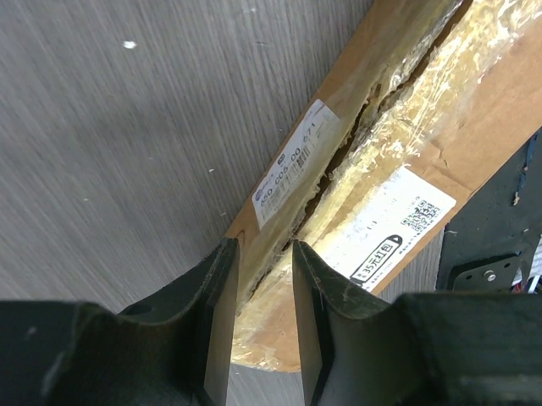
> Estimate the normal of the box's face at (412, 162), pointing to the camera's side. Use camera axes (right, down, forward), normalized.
(0.18, 0.53, -0.83)
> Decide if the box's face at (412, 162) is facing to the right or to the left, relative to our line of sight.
right
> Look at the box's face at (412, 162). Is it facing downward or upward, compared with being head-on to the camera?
down
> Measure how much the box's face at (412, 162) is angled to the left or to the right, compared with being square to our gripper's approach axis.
11° right
